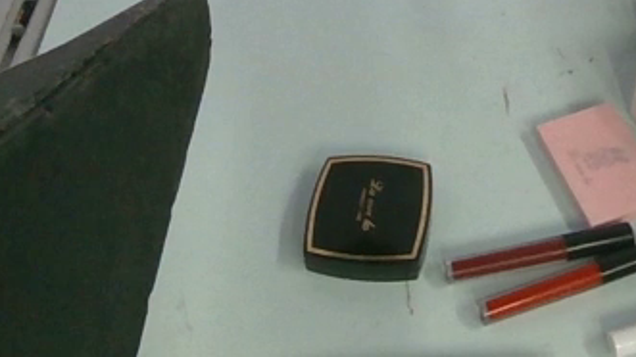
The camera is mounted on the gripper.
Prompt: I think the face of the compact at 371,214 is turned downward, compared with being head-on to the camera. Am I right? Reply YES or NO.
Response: NO

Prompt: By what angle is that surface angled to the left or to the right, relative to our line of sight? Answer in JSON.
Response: {"direction": "left", "degrees": 5}

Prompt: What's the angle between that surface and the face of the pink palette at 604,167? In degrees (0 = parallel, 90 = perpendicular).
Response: 2°

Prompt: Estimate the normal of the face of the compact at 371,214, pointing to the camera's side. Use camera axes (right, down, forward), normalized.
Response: (-0.11, -0.56, -0.82)

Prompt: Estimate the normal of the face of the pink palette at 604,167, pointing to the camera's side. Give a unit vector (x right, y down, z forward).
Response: (-0.14, -0.55, -0.82)

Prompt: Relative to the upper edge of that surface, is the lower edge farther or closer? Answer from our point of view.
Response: closer

